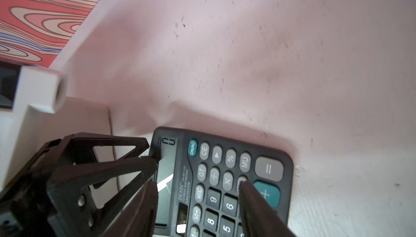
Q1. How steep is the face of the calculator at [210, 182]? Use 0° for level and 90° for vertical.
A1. 7 degrees.

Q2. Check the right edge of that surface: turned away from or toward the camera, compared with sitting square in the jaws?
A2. Toward.

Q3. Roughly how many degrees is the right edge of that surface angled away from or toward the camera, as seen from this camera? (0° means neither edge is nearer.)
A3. 22 degrees toward.

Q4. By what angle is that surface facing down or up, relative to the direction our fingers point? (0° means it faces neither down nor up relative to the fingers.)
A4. 32 degrees up.

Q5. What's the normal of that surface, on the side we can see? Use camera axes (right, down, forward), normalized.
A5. (-0.36, -0.01, -0.93)

